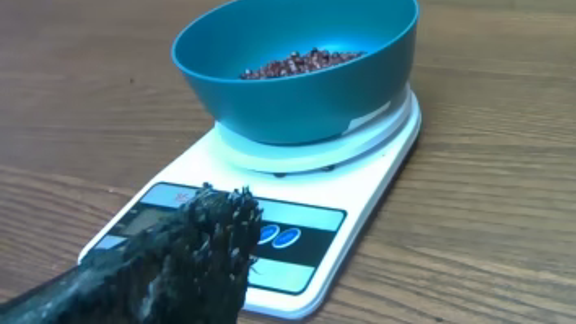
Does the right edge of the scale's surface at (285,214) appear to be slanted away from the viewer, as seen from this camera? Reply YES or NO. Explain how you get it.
Normal (right, down, forward): x=-0.27, y=-0.72, z=-0.64
Result: NO
